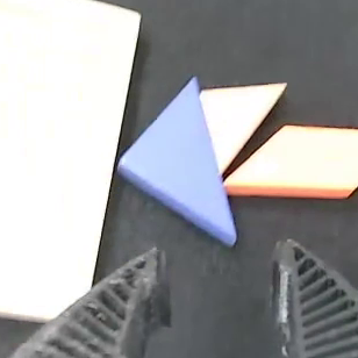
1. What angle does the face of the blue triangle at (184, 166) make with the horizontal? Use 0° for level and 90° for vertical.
1°
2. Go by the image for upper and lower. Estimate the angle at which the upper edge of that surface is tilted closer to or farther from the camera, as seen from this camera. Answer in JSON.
{"direction": "farther", "degrees": 29}
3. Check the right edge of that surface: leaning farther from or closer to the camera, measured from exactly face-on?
farther
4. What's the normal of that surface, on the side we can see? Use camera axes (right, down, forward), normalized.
x=0.13, y=-0.46, z=-0.88
